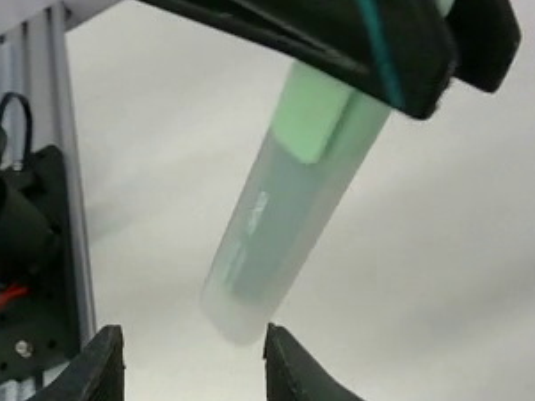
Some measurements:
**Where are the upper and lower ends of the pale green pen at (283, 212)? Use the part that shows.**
(344, 82) and (223, 337)

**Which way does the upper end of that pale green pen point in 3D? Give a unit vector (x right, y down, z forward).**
(0.28, -0.64, -0.71)

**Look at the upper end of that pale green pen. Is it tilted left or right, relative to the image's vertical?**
right

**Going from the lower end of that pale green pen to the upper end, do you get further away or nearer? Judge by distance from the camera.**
nearer

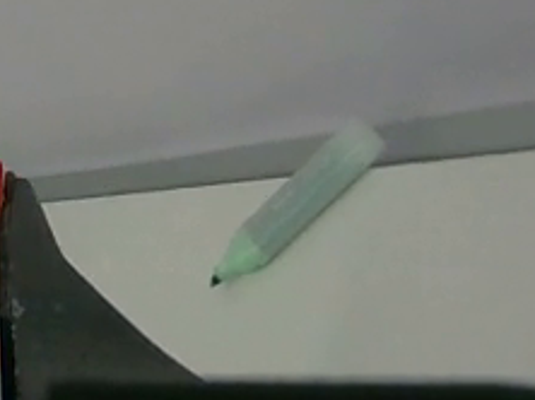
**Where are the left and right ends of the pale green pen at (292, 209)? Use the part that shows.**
(212, 285) and (374, 130)

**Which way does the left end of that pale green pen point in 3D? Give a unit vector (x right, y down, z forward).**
(-0.69, 0.69, 0.20)

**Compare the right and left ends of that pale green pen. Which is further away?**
the left end

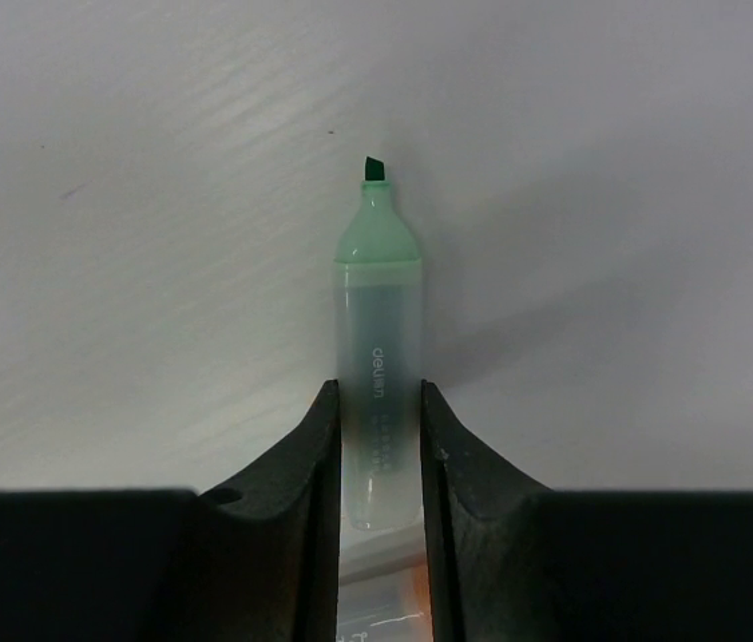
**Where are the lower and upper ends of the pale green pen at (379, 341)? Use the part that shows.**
(384, 528) and (374, 158)

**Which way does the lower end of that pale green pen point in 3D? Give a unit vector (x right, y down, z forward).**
(0.03, 0.97, 0.25)

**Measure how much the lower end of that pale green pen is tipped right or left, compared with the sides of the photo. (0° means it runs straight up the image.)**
right by 2 deg

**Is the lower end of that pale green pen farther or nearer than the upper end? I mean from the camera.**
farther

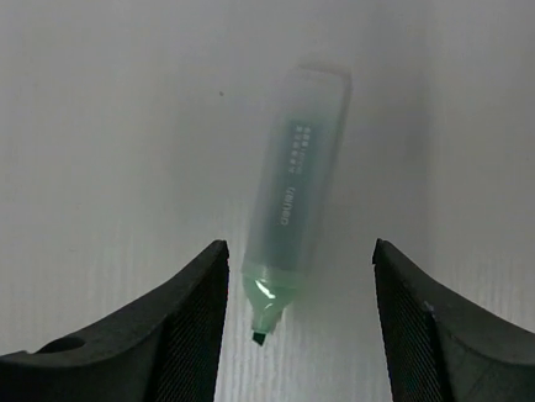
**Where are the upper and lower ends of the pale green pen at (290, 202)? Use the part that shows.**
(321, 63) and (258, 344)

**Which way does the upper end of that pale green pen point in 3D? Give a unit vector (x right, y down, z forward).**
(0.22, -0.97, -0.07)

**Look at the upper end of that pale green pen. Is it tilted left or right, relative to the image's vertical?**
right

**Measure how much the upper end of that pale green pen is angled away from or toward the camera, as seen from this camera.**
toward the camera by 4 deg

